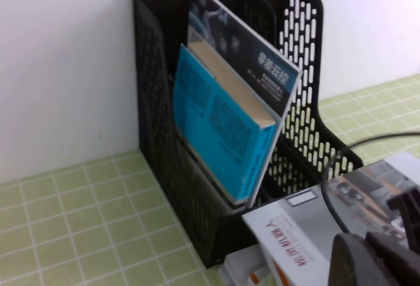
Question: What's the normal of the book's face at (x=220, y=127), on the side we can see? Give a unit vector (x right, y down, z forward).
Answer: [-0.84, 0.20, -0.50]

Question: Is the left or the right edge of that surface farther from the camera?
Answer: The left edge

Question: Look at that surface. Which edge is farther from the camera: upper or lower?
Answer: The lower edge

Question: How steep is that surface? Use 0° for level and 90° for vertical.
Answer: 84 deg

